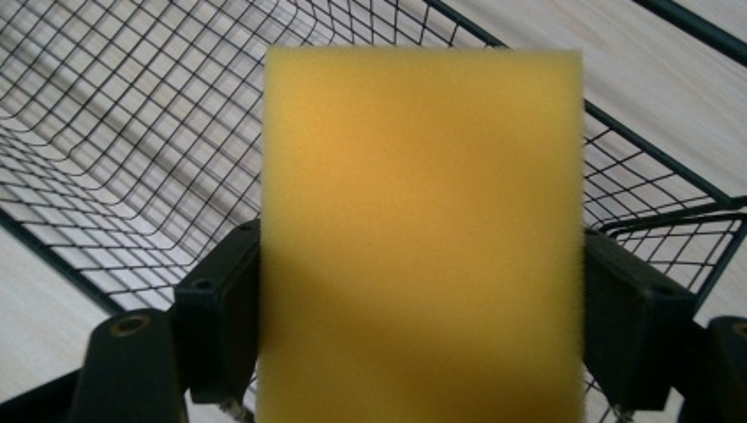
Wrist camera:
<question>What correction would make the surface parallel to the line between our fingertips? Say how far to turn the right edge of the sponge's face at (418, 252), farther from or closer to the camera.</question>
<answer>turn it farther from the camera by 1°</answer>
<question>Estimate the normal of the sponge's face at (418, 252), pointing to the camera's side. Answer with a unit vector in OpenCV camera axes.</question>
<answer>x=-0.01, y=0.04, z=-1.00</answer>
